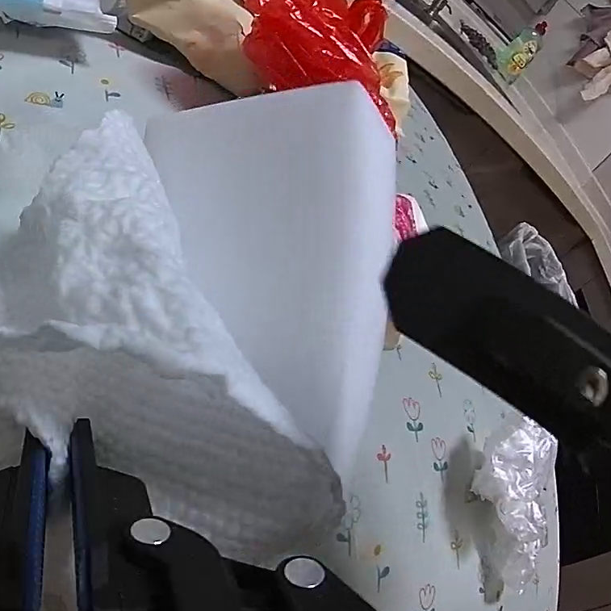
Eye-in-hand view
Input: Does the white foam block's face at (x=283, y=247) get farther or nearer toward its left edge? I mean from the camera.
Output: Farther
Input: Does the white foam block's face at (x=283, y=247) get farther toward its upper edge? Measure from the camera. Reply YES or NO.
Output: YES
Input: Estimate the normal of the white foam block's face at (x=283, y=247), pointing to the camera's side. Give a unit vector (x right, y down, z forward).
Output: (-0.12, -0.26, -0.96)
